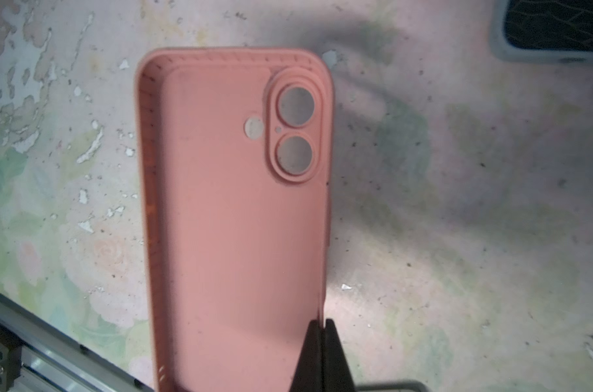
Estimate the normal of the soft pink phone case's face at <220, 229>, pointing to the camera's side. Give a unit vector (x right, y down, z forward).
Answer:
[-0.26, 0.15, -0.96]
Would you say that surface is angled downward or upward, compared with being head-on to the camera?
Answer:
downward
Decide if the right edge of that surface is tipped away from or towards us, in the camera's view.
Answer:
towards us
